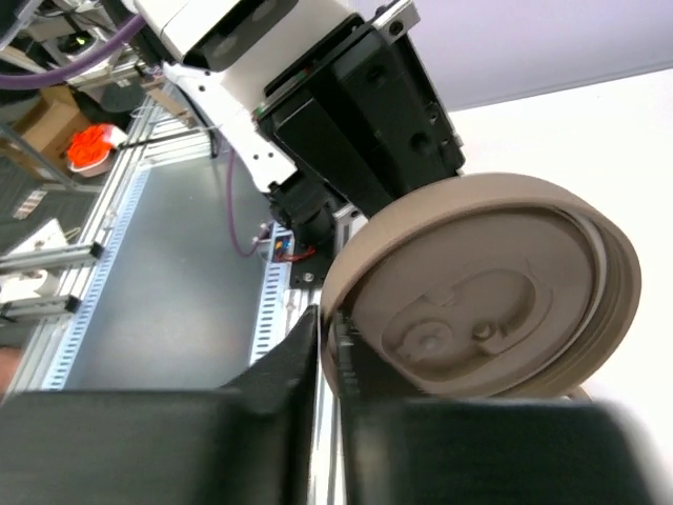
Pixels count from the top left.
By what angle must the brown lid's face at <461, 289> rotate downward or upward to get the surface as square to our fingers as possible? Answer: Turn it 20 degrees down
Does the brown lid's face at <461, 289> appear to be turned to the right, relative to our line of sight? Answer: Yes
